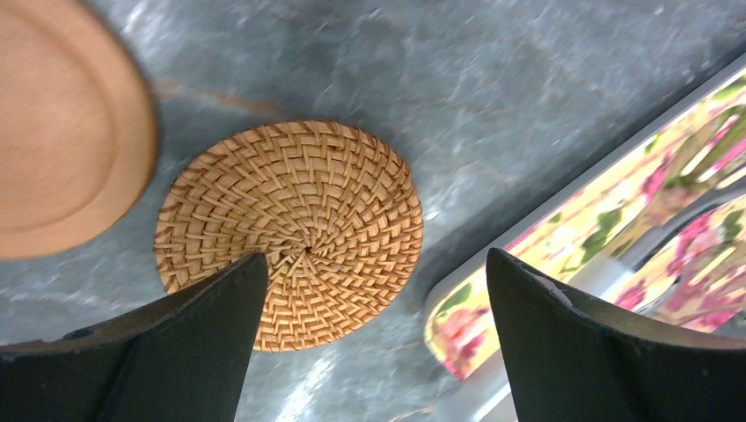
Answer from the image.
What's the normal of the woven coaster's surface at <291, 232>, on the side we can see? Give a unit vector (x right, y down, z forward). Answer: [0.29, 0.42, -0.86]
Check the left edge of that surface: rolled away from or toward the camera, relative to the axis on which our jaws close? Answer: toward the camera
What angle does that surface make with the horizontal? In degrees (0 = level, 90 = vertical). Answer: 1°
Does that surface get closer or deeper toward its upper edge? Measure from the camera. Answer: closer
